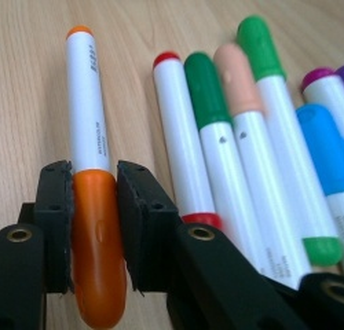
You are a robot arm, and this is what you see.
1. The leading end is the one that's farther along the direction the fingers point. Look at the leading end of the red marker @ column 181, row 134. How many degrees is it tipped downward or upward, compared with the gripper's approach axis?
up by 47 deg
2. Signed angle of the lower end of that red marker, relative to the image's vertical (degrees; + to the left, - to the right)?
-12
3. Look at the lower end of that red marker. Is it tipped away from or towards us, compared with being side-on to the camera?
towards
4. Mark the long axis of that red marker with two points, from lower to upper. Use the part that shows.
column 198, row 215 and column 164, row 52
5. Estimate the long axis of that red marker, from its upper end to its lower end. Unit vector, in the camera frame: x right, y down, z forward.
x=0.15, y=0.91, z=-0.39
